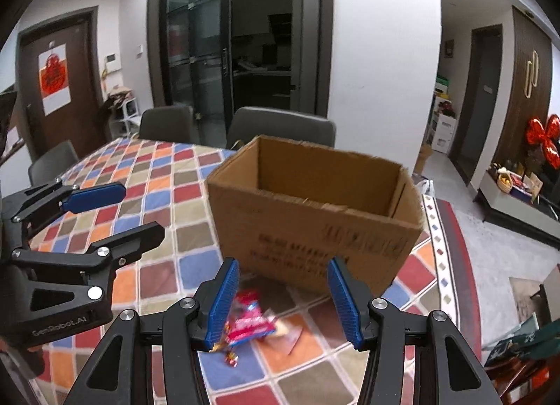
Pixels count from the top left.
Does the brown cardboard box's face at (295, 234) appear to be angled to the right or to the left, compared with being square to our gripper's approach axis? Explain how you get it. Normal (right, down, forward): [-0.35, 0.56, -0.75]
Fingers: [0.01, -0.25, 0.97]
Result: to the left
